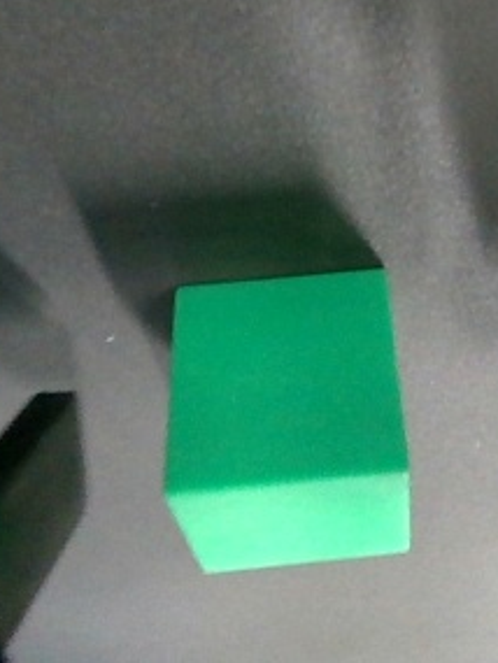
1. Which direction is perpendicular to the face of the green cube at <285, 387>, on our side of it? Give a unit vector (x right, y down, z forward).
x=-0.12, y=-0.46, z=-0.88
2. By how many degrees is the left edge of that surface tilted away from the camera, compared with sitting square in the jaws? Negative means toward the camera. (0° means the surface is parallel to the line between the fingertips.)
-1
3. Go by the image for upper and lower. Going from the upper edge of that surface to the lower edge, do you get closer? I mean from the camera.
Yes.
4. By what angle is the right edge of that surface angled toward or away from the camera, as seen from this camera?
5° toward.
